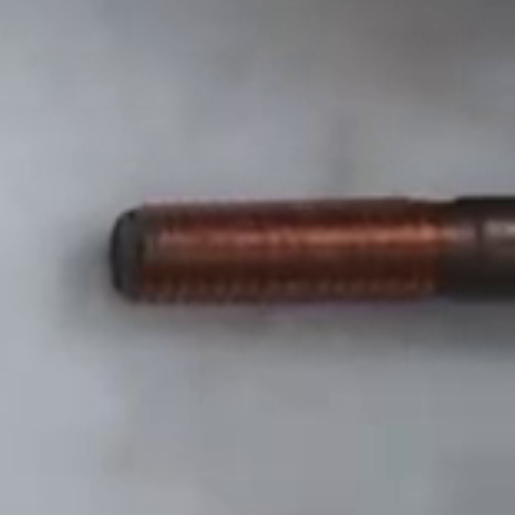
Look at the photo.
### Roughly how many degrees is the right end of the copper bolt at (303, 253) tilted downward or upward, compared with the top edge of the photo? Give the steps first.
Ends: right (514, 246); left (111, 259)
Result: Up by 2°.

